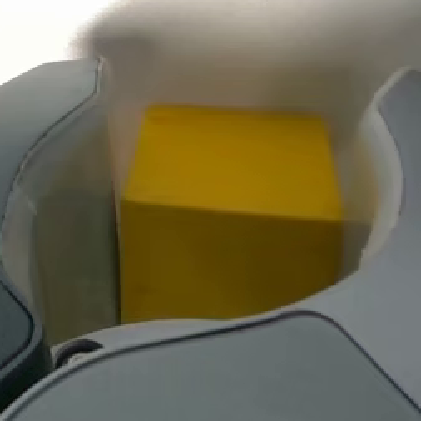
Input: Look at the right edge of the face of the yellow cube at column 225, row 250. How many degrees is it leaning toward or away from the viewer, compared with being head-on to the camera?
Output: 3 deg toward
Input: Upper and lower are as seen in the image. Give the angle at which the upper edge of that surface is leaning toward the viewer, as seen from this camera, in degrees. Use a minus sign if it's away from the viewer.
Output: 31
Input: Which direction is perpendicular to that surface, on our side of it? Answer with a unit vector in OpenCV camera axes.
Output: x=-0.06, y=0.46, z=-0.88
